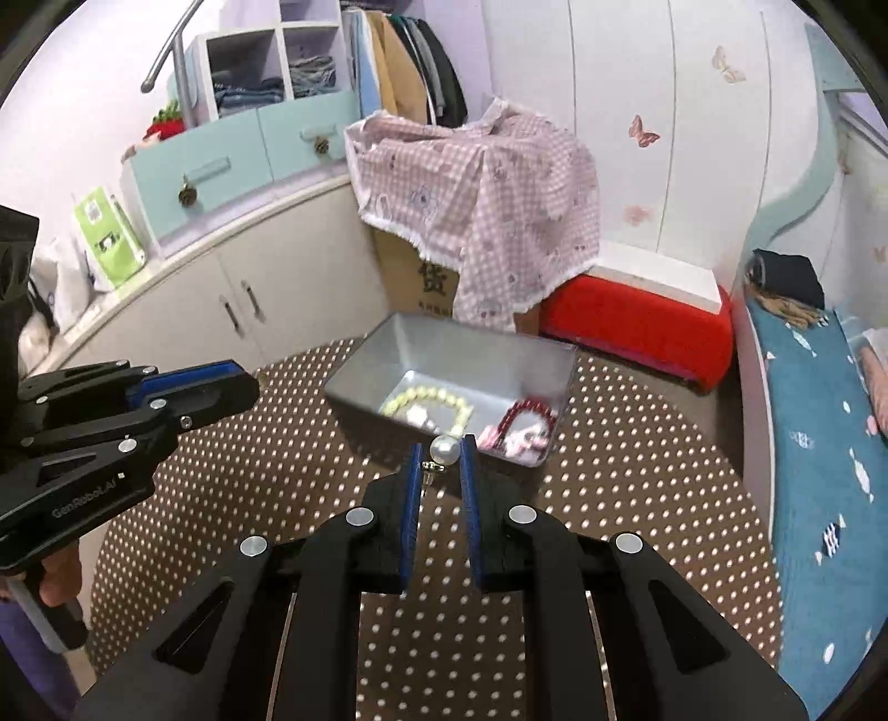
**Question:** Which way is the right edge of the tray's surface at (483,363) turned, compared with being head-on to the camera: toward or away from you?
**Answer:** toward

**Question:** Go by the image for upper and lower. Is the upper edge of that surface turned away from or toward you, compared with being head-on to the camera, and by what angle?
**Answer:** 44 deg toward

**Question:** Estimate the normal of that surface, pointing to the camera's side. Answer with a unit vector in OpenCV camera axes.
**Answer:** x=-0.44, y=0.64, z=-0.63

